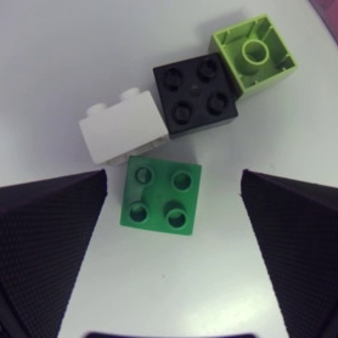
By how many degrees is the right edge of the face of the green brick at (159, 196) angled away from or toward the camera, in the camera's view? toward the camera by 4 degrees
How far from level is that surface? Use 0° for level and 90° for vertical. 1 degree
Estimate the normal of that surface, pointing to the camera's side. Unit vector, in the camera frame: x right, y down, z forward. x=-0.03, y=0.02, z=-1.00
